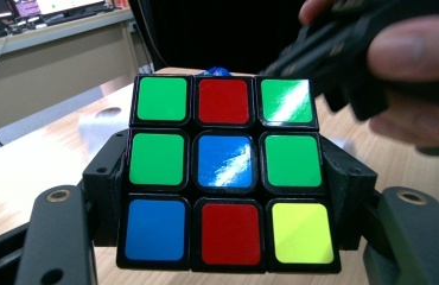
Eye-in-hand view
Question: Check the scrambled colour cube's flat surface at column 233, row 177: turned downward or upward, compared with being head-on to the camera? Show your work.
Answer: Normal (right, down, forward): (0.08, -0.40, -0.91)
Result: up

